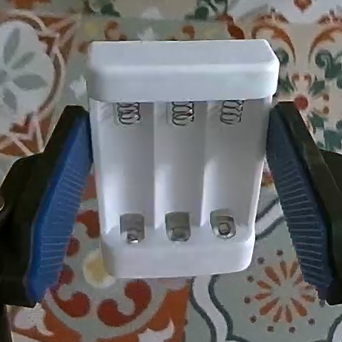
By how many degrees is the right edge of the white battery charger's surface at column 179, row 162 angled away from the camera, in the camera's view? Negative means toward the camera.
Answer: 3
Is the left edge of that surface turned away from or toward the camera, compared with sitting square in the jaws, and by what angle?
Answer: toward the camera by 2°
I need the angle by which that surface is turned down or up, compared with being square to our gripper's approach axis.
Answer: up by 8°
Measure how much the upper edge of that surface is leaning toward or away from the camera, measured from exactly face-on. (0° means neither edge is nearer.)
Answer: toward the camera by 27°
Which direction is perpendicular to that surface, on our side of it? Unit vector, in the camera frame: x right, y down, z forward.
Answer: x=0.03, y=0.47, z=-0.88
